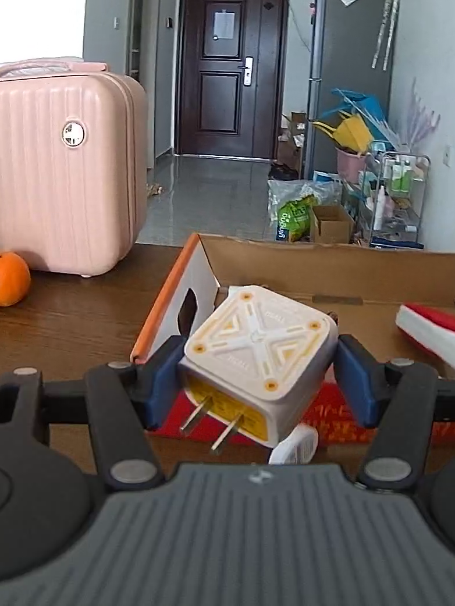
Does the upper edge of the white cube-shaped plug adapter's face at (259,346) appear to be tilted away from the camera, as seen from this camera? yes
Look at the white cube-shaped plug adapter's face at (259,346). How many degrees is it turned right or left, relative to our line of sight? 5 degrees left
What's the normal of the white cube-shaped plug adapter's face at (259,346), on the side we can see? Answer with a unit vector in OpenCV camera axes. x=-0.12, y=-0.70, z=-0.71
